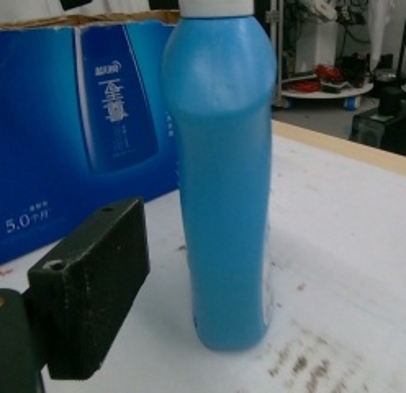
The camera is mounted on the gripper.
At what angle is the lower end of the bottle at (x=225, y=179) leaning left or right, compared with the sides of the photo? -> 4° right
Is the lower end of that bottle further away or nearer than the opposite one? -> Further away
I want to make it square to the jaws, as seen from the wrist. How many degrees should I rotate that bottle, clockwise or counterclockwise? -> Turn it 2° clockwise
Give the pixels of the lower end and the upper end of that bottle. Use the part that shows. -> (x=236, y=349) and (x=214, y=0)
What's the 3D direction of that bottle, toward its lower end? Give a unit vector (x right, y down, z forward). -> [0.08, 0.89, 0.44]
